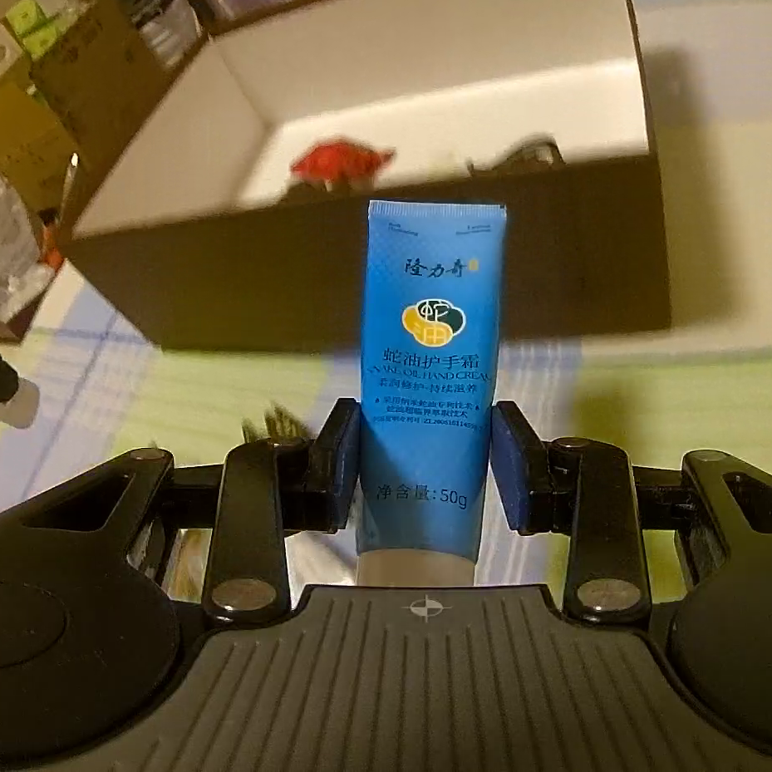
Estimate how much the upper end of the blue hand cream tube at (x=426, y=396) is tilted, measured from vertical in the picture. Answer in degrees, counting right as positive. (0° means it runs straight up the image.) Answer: 1
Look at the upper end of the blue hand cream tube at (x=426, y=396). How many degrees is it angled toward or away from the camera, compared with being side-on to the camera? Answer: toward the camera by 8 degrees
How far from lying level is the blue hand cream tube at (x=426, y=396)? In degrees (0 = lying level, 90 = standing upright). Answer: 34 degrees
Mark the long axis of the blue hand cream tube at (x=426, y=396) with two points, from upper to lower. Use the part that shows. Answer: (x=428, y=202) and (x=423, y=588)
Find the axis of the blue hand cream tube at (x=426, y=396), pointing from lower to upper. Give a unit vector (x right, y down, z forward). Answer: [0.01, -0.99, -0.11]
